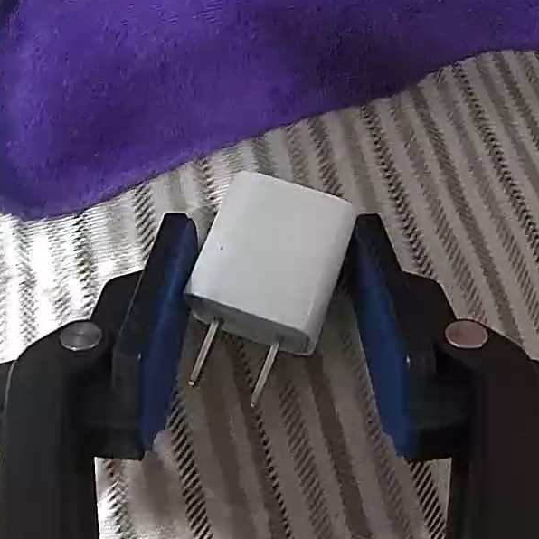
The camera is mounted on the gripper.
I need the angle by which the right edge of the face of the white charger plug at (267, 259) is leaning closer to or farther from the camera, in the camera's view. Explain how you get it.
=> Normal (right, down, forward): (0.02, -0.28, -0.96)
Result: 1° farther from the camera
